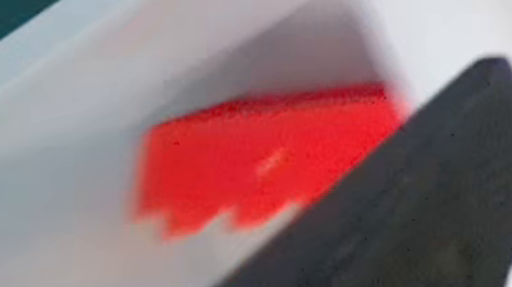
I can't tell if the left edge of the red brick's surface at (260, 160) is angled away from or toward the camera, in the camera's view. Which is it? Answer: away
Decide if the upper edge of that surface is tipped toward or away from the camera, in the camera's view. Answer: toward
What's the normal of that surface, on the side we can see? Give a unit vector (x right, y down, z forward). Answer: x=-0.52, y=0.15, z=-0.84
